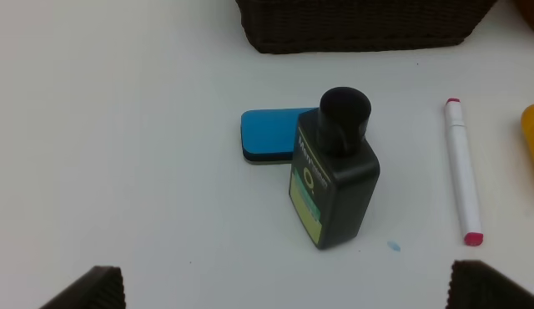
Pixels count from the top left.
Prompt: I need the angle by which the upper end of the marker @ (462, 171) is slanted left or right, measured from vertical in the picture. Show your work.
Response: Ends: upper (451, 98); lower (474, 245)
Result: left by 9°

